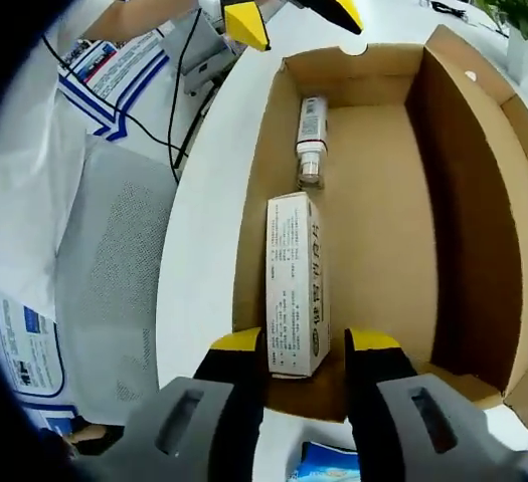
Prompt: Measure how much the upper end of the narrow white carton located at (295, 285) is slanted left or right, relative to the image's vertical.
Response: 0°.

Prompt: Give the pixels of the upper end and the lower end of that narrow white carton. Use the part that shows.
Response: (295, 192) and (296, 377)

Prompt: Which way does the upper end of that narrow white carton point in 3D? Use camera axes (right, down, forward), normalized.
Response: [0.04, -0.97, 0.23]

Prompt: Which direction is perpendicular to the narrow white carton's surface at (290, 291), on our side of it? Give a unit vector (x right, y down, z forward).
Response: [-0.44, -0.24, -0.87]

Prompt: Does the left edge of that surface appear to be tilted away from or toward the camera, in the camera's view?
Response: Away.

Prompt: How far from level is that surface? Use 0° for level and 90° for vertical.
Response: 2°.

